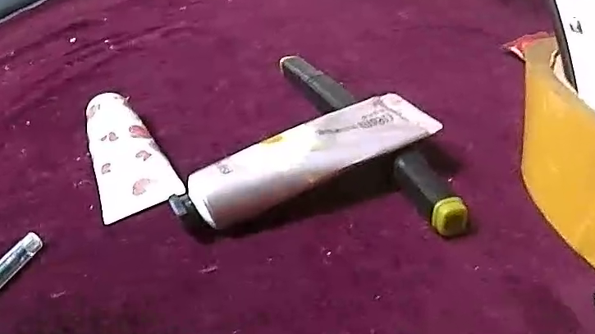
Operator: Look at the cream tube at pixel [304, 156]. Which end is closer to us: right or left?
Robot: The left end.
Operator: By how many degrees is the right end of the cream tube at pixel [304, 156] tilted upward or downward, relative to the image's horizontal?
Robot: 25° upward.
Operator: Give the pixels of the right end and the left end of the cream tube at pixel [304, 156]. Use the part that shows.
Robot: [429, 101] and [177, 219]
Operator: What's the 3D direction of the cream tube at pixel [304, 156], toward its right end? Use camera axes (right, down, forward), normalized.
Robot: [0.84, -0.43, 0.33]
